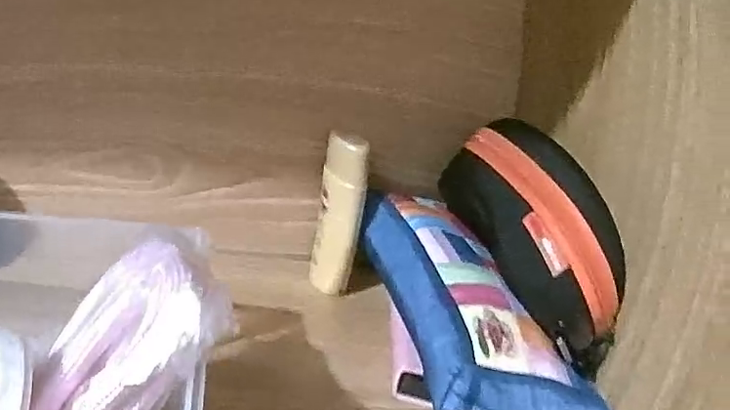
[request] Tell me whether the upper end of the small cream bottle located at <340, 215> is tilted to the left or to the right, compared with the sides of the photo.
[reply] right
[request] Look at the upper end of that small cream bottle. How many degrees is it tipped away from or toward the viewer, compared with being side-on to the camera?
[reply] toward by 23°
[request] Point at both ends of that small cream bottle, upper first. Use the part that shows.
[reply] <351, 136> and <325, 293>
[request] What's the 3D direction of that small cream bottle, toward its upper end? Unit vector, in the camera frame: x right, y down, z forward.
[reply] x=0.20, y=-0.91, z=-0.36
